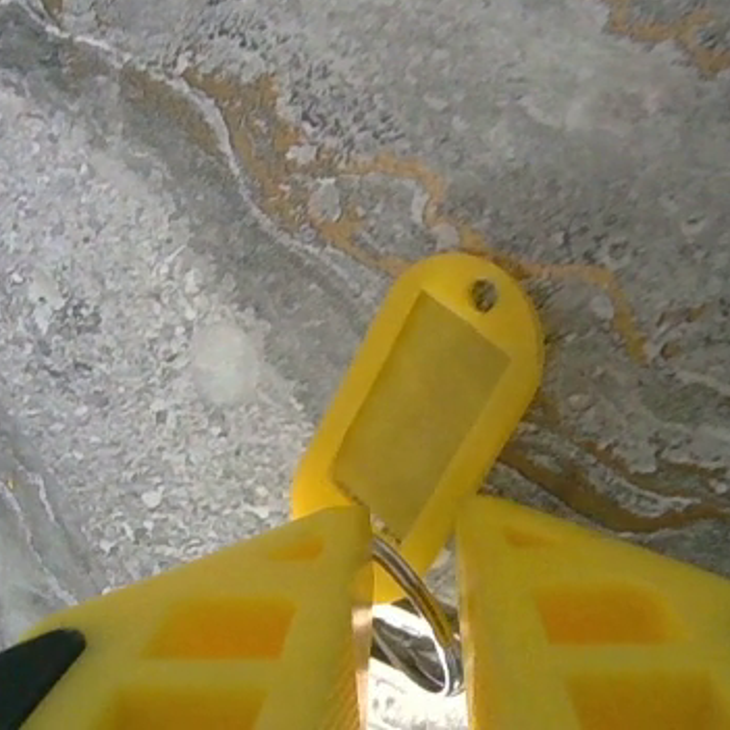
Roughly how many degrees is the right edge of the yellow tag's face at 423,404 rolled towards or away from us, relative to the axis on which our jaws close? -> towards by 24 degrees
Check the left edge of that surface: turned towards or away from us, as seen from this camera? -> away
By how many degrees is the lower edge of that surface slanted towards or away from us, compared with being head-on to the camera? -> away by 16 degrees
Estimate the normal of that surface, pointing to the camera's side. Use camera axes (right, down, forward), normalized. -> [-0.46, 0.20, -0.86]
